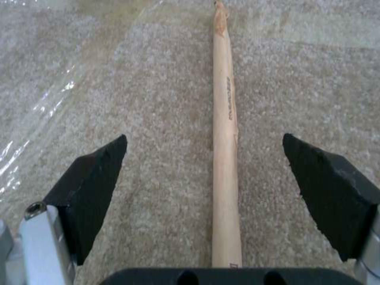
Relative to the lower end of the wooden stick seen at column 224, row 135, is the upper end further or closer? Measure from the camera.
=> Further
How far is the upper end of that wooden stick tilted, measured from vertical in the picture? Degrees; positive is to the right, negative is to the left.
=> -1
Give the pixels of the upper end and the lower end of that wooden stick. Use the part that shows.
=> column 222, row 0 and column 227, row 267
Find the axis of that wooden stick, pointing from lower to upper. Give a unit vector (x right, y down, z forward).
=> [0.08, -0.82, 0.56]
